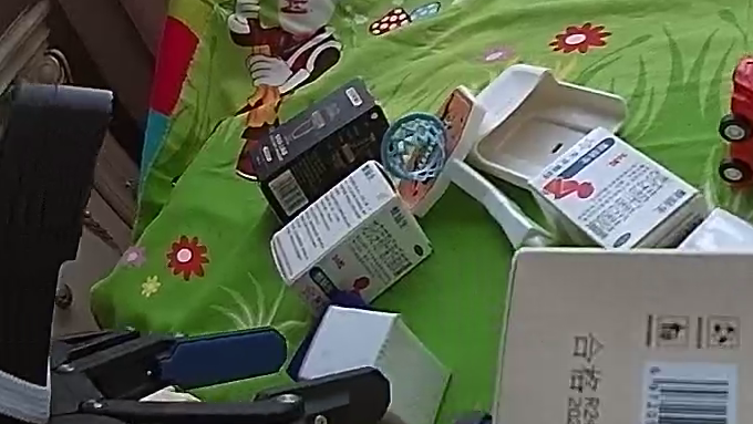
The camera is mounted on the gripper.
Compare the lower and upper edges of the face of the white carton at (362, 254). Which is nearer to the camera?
upper
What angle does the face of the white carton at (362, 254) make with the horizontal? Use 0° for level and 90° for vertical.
89°
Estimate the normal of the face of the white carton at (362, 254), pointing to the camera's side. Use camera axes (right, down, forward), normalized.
x=0.32, y=0.47, z=-0.82
